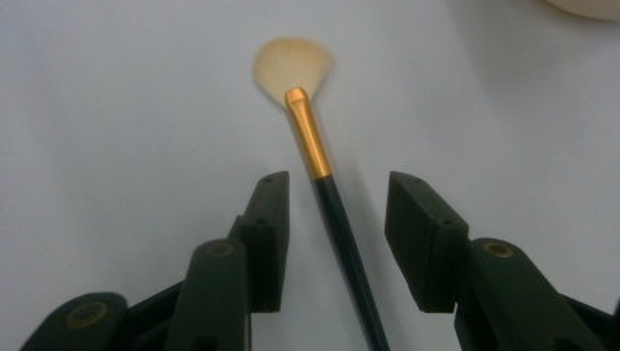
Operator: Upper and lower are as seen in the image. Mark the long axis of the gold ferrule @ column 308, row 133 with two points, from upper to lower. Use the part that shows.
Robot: column 293, row 88 and column 323, row 176
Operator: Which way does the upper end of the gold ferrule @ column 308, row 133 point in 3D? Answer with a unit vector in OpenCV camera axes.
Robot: [-0.32, -0.95, -0.01]
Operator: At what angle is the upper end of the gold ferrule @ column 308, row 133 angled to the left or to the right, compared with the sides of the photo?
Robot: 19 degrees to the left
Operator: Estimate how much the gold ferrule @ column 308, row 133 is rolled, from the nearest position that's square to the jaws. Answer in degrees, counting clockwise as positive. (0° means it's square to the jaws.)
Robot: -20
